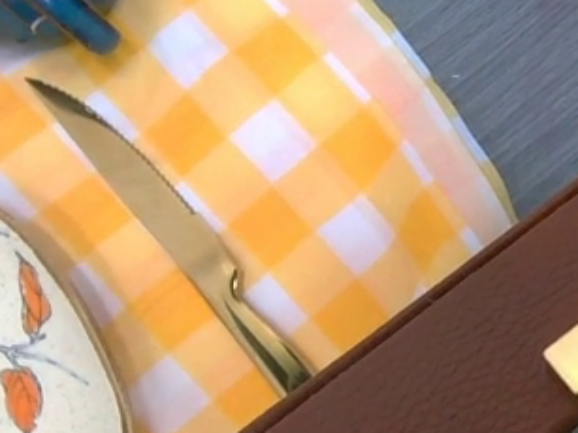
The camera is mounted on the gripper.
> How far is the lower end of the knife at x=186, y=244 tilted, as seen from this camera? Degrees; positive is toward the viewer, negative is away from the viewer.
25
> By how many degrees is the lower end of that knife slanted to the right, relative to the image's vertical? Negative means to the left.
39
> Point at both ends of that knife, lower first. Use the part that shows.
x=298, y=385 and x=49, y=72
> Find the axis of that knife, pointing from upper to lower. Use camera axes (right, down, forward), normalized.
[0.55, 0.74, -0.38]
